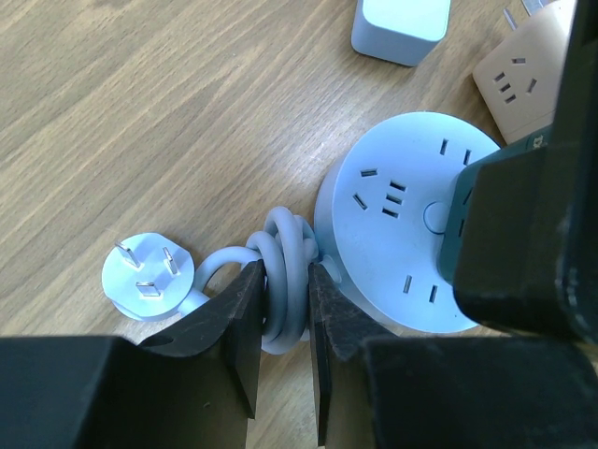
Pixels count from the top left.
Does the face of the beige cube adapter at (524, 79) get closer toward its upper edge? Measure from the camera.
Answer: yes
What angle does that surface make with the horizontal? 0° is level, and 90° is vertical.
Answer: 88 degrees
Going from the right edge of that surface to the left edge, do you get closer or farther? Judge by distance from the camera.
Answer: farther
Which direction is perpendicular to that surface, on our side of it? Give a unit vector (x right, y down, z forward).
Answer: (-0.91, 0.36, -0.21)
